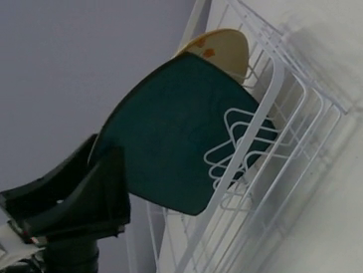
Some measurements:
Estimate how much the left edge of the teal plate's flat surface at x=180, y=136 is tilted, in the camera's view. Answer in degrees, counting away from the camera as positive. -12
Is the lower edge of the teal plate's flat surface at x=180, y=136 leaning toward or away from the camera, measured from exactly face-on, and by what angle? away from the camera by 22 degrees
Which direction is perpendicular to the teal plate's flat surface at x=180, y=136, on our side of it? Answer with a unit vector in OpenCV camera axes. [0.20, 0.37, -0.91]
